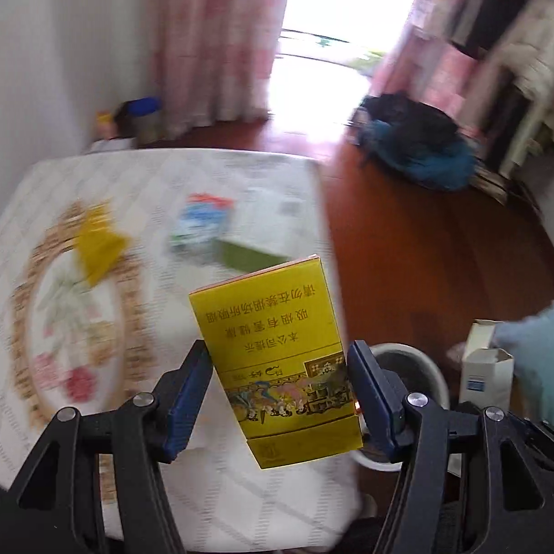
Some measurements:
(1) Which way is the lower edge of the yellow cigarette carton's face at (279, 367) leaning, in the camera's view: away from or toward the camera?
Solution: away
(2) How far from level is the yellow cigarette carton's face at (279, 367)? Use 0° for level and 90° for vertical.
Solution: 35 degrees
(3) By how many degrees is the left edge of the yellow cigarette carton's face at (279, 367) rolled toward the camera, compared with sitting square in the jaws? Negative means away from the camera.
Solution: -1
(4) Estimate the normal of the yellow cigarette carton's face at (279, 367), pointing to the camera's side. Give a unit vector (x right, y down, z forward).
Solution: (-0.02, 0.10, -1.00)
